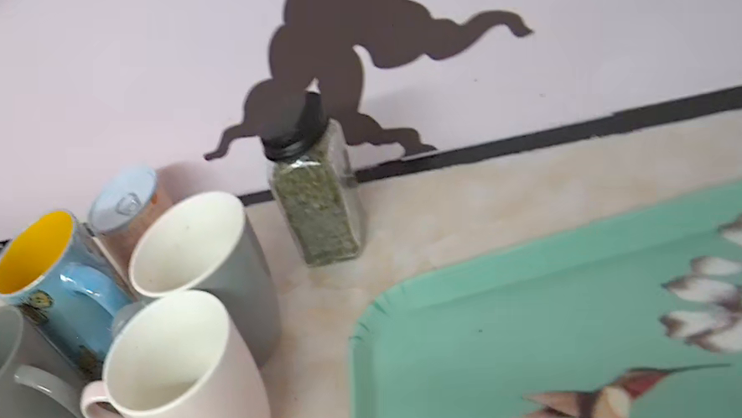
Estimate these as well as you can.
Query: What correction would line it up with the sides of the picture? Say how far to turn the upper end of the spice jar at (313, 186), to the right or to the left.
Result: turn it right by 18°
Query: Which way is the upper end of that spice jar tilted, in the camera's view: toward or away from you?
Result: toward
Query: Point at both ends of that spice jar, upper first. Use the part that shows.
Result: (286, 102) and (338, 264)
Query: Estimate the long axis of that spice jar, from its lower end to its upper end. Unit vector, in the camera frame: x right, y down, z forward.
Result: (-0.26, -0.78, -0.58)
